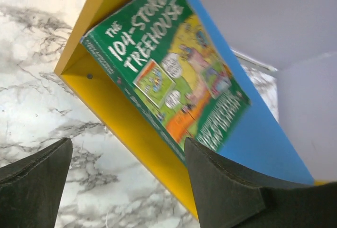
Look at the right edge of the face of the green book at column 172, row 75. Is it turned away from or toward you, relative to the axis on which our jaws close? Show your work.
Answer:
Normal (right, down, forward): x=0.58, y=-0.08, z=-0.81
Line between the fingertips: x=0.99, y=0.00, z=0.16
Result: away
